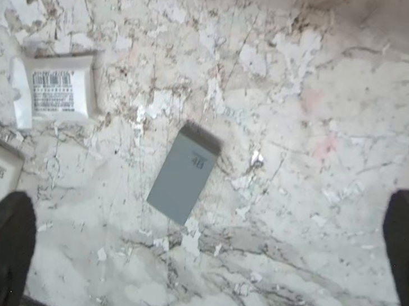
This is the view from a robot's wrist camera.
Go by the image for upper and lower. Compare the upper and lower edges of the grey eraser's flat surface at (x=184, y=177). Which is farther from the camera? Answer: Lower.
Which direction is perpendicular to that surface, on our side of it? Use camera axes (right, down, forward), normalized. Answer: (-0.28, 0.40, -0.87)
